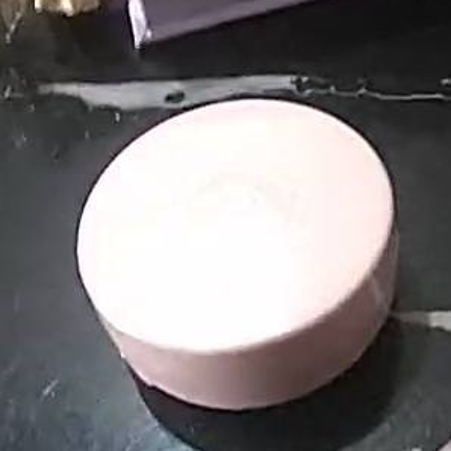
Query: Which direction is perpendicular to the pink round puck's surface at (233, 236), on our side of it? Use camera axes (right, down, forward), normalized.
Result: (-0.16, -0.64, -0.75)
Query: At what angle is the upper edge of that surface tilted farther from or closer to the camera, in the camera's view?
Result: farther from the camera by 39°
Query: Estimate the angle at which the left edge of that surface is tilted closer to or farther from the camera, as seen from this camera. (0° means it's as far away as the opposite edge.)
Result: farther from the camera by 11°
